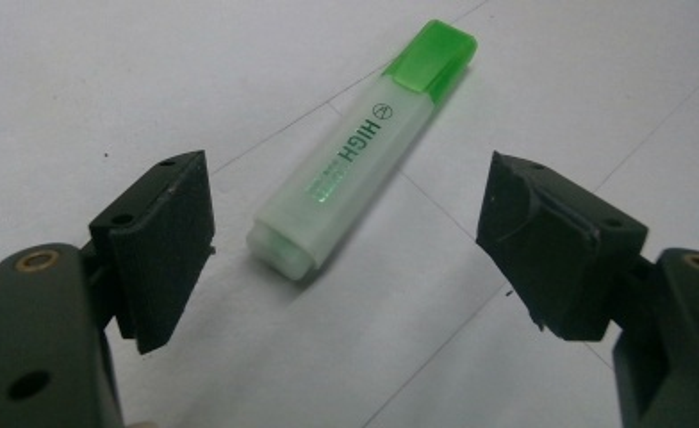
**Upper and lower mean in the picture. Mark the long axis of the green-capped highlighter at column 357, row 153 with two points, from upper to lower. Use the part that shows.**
column 459, row 26 and column 268, row 265

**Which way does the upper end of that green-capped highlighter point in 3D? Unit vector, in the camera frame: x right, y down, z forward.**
[0.54, -0.73, 0.42]

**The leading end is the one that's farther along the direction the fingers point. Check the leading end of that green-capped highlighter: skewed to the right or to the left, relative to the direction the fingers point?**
to the right

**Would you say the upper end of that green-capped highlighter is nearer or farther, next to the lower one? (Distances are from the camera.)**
farther

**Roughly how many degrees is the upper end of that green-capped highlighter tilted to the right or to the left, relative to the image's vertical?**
to the right by 39°

